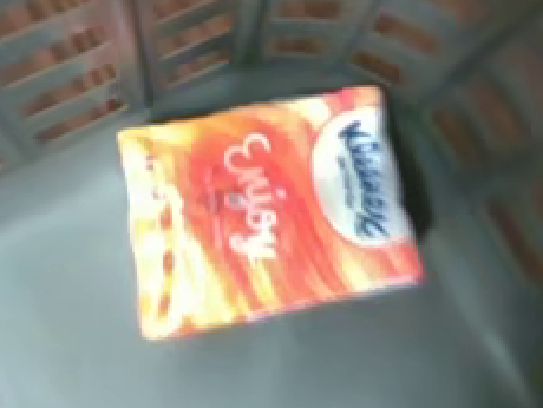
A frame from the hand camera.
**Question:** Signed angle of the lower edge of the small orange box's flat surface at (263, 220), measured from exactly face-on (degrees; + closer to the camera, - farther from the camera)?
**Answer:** 3

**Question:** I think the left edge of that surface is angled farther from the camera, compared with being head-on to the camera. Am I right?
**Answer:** no

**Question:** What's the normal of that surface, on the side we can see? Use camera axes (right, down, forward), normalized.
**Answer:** [0.16, -0.07, -0.98]

